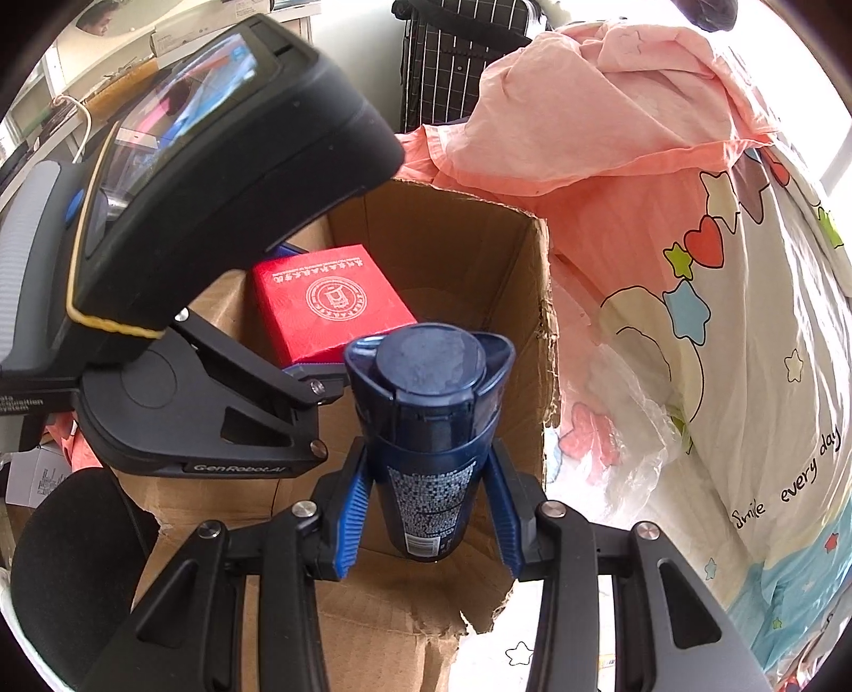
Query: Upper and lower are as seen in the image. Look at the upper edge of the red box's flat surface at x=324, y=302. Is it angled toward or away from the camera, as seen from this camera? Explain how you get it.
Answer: Normal (right, down, forward): (0.27, -0.56, -0.78)
Result: Away from the camera.
